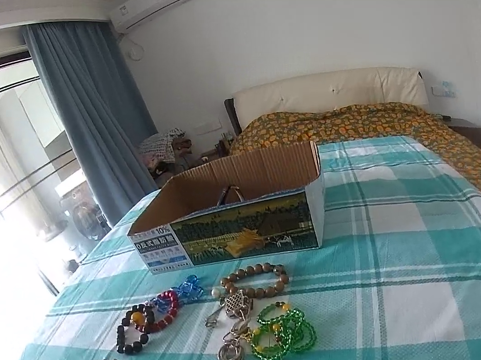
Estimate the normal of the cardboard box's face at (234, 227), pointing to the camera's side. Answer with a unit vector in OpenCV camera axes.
(-0.21, 0.40, -0.89)

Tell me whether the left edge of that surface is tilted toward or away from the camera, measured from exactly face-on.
Away from the camera.

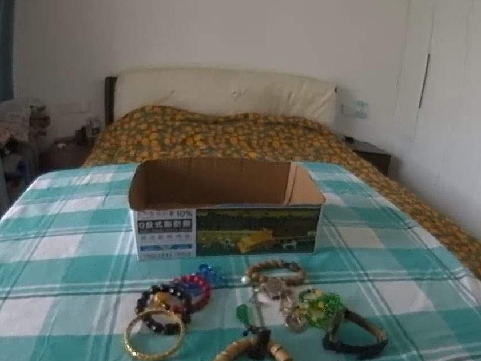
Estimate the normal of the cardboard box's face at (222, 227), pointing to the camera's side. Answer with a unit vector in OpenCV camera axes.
(0.16, 0.36, -0.92)

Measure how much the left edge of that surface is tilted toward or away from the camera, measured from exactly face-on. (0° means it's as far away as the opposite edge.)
8° toward the camera.

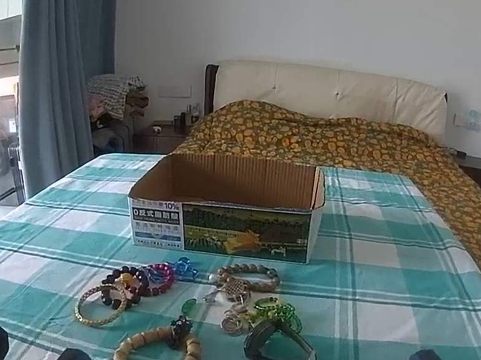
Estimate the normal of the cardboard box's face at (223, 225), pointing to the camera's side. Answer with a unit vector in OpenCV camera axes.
(-0.17, 0.34, -0.93)

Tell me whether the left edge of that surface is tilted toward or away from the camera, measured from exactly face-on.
Away from the camera.

